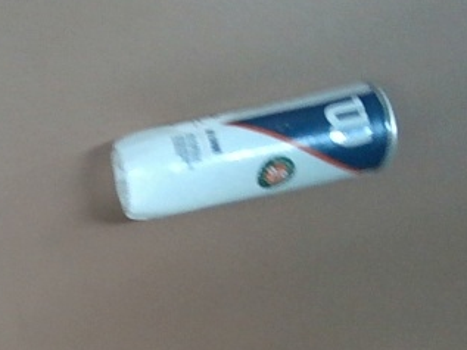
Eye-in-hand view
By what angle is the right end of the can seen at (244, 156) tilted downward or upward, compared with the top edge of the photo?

13° upward

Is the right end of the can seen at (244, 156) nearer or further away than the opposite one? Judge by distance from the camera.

further away

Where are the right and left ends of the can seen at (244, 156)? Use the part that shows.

(395, 120) and (116, 186)

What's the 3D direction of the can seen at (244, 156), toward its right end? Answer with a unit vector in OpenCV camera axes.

x=0.93, y=-0.20, z=0.30

